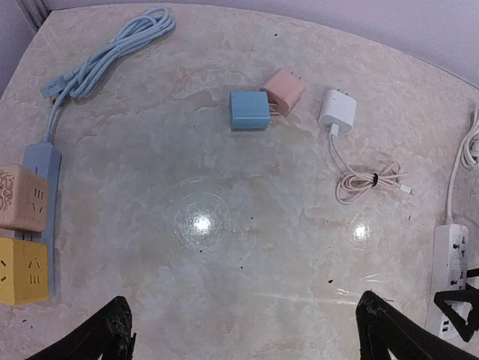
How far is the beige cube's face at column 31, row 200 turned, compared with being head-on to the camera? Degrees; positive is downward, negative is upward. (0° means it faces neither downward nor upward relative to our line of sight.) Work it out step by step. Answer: Normal (right, down, forward): (0.99, -0.05, 0.13)
Result: -3
